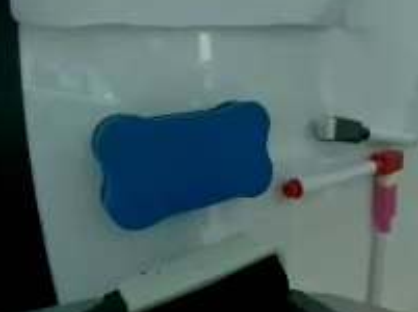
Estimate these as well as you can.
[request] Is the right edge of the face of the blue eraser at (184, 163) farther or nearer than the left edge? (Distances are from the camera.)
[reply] Farther.
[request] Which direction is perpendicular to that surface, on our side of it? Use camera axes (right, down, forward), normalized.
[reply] x=0.46, y=0.05, z=-0.89
